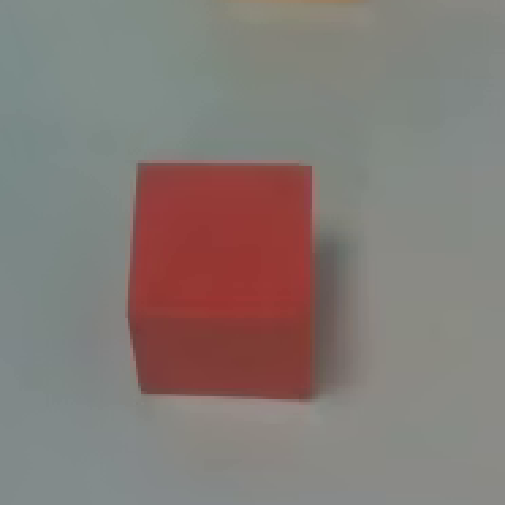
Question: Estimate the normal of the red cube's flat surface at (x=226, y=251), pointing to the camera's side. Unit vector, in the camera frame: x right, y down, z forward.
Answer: x=0.00, y=-0.52, z=-0.86

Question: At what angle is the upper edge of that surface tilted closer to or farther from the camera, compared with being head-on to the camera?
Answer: Farther by 31°.

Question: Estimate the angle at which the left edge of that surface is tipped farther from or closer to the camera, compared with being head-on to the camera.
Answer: Farther by 1°.

